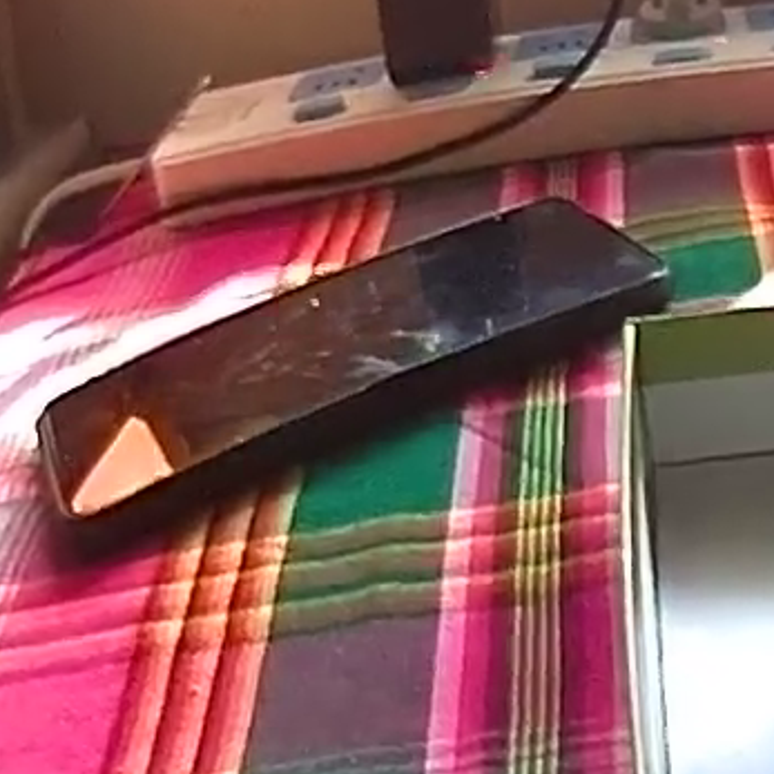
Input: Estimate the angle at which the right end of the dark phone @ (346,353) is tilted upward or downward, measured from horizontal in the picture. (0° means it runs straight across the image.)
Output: upward by 23 degrees
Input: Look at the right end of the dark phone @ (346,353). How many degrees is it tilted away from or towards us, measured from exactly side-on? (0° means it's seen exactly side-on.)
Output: away from us by 12 degrees
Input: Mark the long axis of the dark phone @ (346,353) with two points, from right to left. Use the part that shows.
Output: (657,234) and (47,494)
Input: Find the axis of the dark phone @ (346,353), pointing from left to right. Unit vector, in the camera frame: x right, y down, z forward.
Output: [0.91, -0.36, 0.21]
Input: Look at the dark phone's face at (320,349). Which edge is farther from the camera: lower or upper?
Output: the upper edge
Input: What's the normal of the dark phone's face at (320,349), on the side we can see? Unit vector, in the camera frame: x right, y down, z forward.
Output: [-0.23, -0.85, -0.47]
